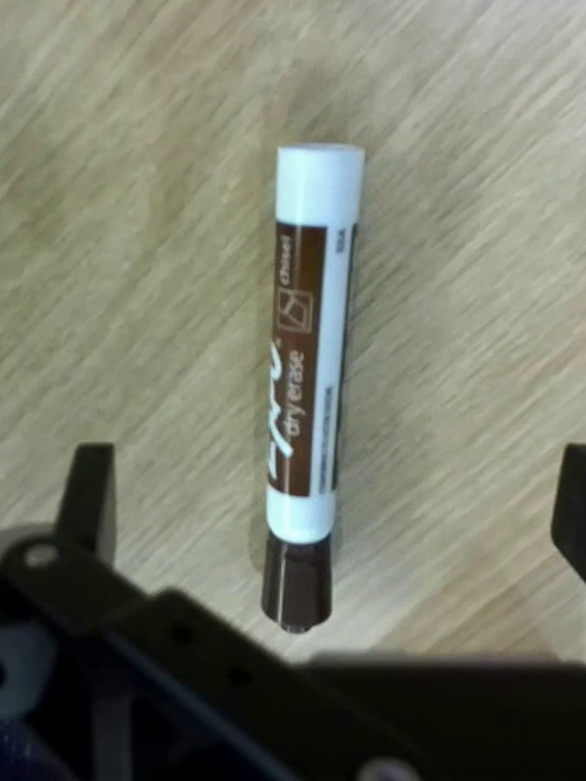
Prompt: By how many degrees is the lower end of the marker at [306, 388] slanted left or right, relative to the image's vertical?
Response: 3° left.

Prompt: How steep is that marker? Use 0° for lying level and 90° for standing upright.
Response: 1°.

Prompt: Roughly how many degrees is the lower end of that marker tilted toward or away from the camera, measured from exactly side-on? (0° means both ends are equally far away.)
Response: 24° away.

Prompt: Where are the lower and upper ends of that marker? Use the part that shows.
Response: [292, 632] and [319, 144]

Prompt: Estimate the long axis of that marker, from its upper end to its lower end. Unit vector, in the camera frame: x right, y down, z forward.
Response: [-0.05, 0.92, 0.38]

